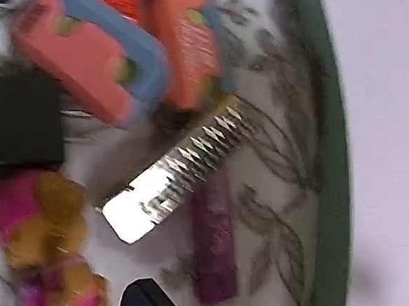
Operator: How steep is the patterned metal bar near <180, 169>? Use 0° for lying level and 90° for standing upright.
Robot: 15°
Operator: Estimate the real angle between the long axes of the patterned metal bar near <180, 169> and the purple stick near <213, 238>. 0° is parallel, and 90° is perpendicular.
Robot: 54°
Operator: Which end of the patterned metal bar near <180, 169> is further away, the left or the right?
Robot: the right end
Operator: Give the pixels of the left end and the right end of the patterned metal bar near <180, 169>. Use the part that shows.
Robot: <113, 231> and <243, 103>
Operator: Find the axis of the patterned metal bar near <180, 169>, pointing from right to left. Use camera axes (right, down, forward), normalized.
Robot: x=-0.71, y=0.67, z=-0.24
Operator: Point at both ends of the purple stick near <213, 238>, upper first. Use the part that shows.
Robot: <206, 172> and <215, 304>
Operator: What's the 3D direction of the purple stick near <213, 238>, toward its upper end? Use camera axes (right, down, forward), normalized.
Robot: x=-0.15, y=-0.97, z=0.17
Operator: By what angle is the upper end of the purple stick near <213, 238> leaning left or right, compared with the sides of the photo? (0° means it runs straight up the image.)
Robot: left by 4°
